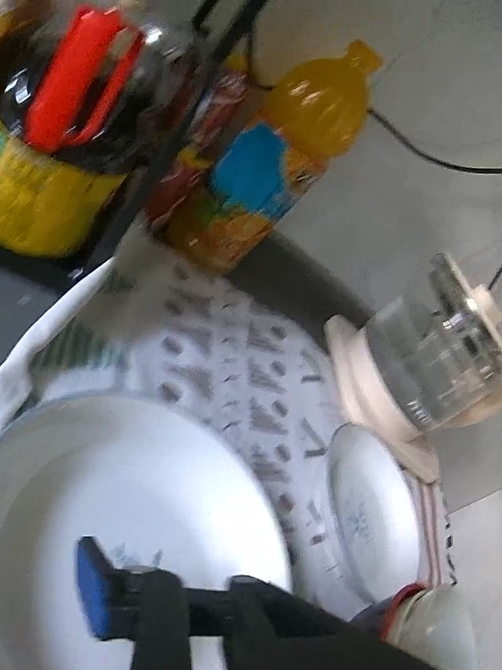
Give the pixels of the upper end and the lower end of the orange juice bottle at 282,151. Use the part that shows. 369,48 and 190,259
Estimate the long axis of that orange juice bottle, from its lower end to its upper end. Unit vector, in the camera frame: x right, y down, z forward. (0.68, -0.60, -0.42)
